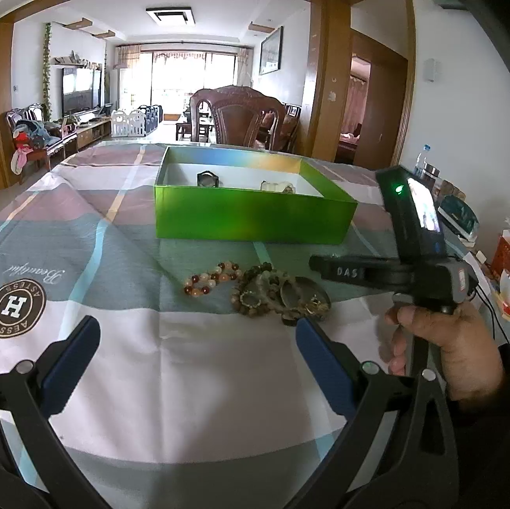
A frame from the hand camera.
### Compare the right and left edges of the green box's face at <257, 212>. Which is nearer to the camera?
the left edge

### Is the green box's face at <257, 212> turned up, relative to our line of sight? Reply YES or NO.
NO

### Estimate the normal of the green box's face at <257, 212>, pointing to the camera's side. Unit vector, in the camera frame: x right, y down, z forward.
[0.22, 0.65, -0.73]

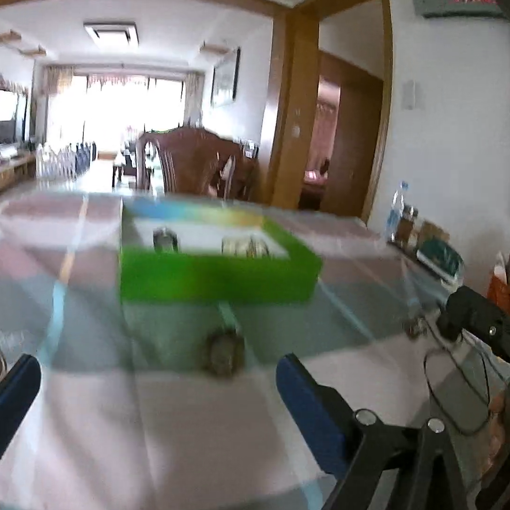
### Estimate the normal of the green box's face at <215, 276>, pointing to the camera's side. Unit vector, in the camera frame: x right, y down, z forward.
[0.39, 0.46, -0.80]

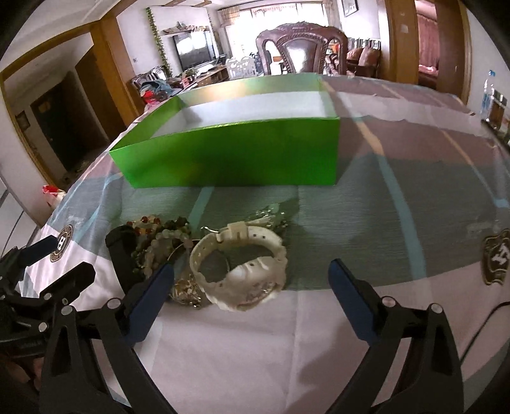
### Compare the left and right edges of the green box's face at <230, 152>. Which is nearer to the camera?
the right edge

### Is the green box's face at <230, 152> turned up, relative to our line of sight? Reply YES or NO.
NO

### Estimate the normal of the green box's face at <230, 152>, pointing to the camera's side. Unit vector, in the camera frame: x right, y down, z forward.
[-0.18, 0.78, -0.60]

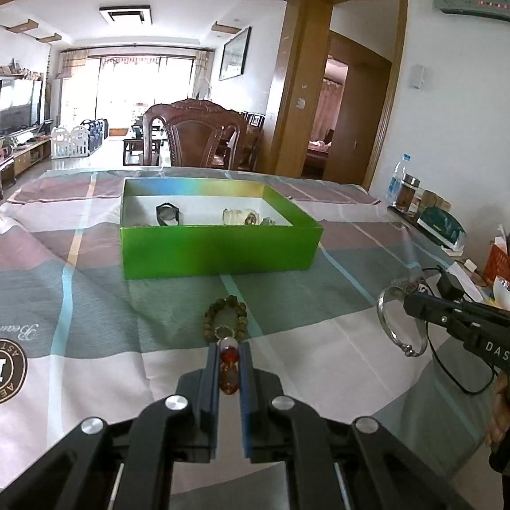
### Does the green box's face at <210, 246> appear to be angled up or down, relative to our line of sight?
down

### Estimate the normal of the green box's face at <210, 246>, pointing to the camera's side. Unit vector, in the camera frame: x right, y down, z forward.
[0.38, 0.56, -0.74]

